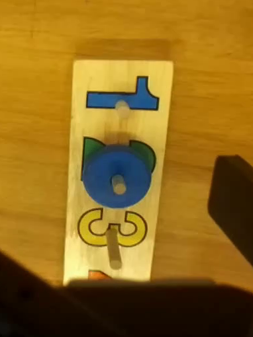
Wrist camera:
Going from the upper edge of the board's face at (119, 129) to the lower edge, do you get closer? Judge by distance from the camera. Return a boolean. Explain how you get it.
Normal (right, down, forward): x=0.10, y=0.39, z=-0.91
Result: False
